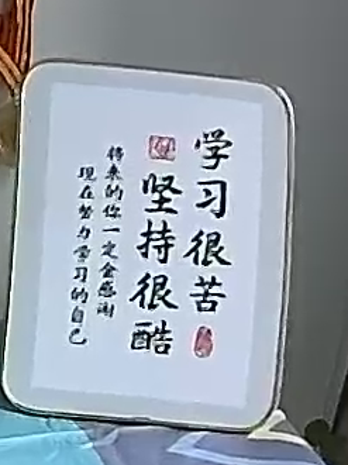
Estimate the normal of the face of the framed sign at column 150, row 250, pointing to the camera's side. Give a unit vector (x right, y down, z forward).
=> [0.17, -0.11, -0.98]
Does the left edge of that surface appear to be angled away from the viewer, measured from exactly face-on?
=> No.
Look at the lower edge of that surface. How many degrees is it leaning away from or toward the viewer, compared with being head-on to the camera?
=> 5 degrees toward the viewer.
